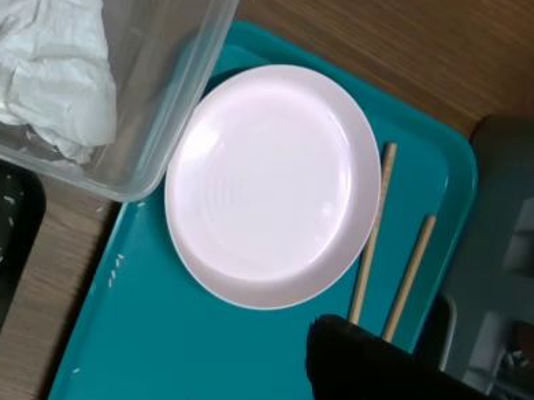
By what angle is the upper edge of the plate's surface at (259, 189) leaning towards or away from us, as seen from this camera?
9 deg towards us
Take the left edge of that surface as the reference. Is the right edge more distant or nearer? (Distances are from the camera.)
More distant
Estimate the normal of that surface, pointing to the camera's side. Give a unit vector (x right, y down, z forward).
(0.55, 0.15, -0.82)
